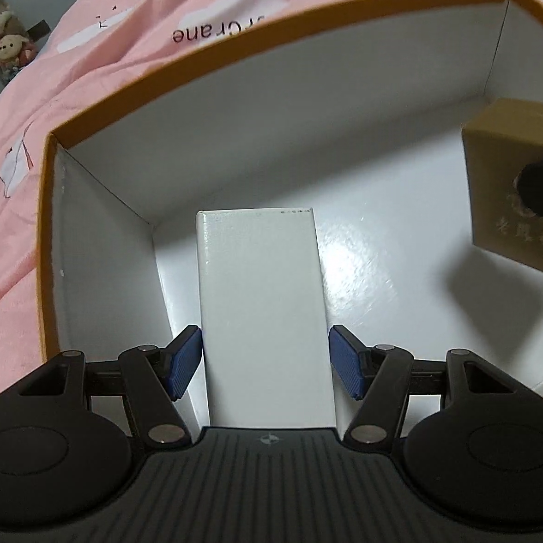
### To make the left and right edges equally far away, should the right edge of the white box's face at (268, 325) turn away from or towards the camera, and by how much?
Turn it towards the camera by 5°

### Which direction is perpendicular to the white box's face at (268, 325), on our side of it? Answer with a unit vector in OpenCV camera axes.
[0.09, -0.22, -0.97]

